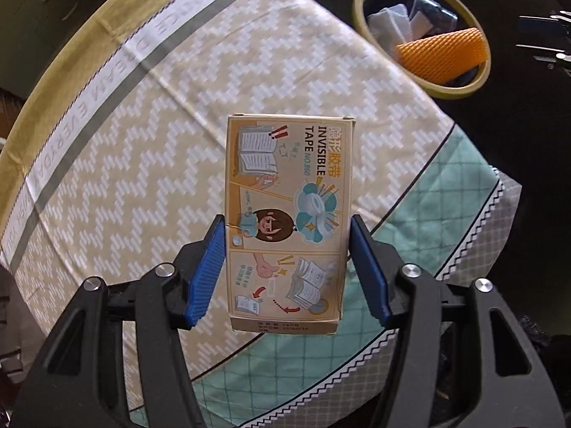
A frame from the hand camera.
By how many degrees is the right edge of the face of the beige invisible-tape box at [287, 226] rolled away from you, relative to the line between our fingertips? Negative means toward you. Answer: -1
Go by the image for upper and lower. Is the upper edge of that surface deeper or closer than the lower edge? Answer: Closer.
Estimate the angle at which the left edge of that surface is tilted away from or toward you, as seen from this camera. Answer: 0°.
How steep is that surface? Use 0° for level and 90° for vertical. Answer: 9°.
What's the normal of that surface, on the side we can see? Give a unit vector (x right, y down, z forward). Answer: [-0.01, 0.18, -0.98]
